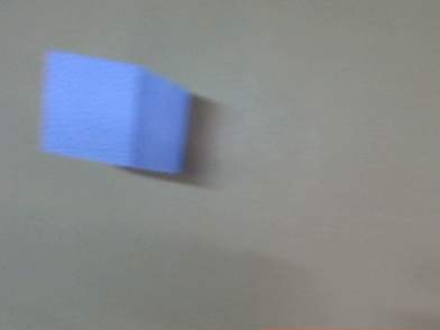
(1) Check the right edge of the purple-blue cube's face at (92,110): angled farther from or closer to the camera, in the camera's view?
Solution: closer to the camera
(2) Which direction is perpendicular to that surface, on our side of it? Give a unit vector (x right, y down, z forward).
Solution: (-0.42, -0.04, -0.91)
